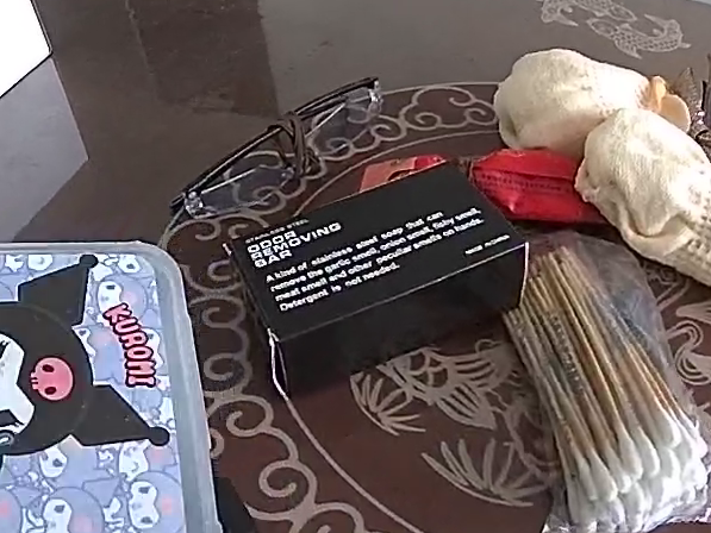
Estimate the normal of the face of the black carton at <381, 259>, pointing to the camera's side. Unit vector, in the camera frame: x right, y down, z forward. x=-0.07, y=-0.71, z=-0.71
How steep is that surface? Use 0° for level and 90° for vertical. 3°
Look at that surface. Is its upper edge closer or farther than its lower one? farther
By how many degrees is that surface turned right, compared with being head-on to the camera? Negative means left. -4
